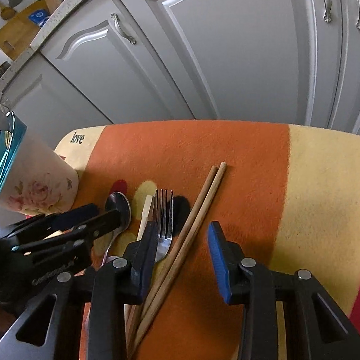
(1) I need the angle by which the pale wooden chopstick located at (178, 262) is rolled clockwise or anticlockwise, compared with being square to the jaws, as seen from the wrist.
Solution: clockwise by 29°
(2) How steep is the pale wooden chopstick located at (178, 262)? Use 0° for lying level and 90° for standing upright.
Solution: 0°
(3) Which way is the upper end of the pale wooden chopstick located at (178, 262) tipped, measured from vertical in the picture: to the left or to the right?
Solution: right
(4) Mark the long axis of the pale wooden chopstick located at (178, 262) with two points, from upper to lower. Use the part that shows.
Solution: (224, 162) and (125, 355)
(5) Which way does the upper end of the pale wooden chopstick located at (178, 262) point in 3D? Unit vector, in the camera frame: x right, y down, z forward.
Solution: [0.43, -0.87, 0.23]
